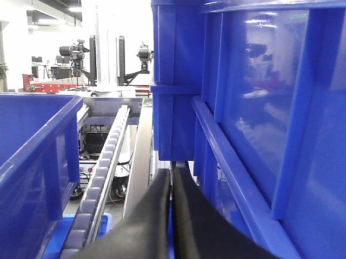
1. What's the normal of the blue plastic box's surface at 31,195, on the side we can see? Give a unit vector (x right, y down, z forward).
x=0.98, y=0.13, z=0.13
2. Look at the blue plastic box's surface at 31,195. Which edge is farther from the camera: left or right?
The right edge
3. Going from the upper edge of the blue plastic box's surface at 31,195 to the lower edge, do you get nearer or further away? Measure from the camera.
Further away
